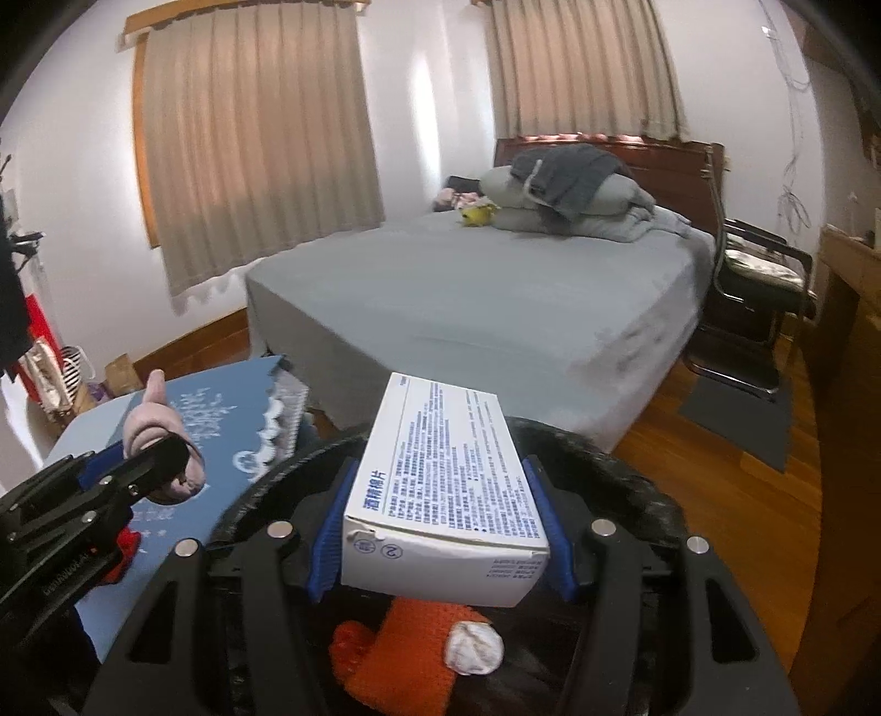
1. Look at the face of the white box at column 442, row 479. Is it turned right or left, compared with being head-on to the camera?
Right.
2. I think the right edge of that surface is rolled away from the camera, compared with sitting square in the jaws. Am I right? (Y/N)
Y
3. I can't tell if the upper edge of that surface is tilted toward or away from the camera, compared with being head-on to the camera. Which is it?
Away from the camera.
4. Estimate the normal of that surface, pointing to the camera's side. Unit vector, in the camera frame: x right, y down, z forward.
[0.20, -0.93, -0.29]
